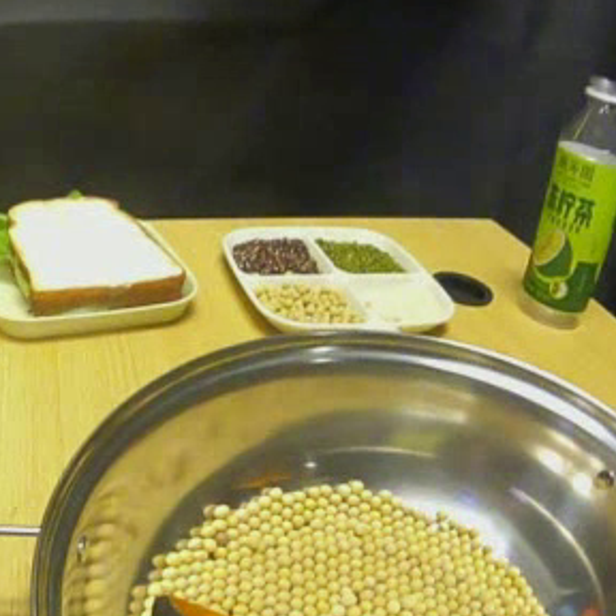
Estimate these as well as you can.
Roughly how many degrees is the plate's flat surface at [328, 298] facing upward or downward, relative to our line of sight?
61° up
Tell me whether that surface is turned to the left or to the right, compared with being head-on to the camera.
Right
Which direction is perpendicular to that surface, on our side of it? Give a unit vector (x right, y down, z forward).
x=0.14, y=-0.86, z=-0.50
